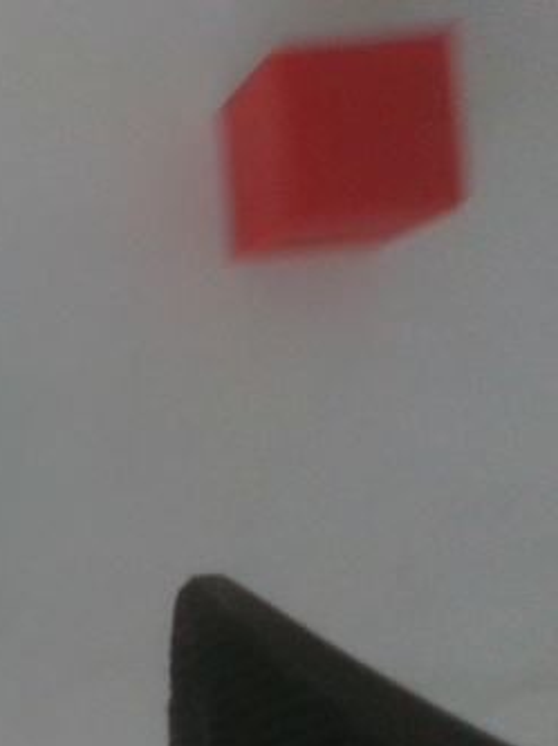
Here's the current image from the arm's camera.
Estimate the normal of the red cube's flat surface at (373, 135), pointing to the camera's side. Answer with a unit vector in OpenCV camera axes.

(0.30, -0.08, -0.95)

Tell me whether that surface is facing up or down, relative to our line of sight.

Up

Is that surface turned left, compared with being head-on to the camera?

No

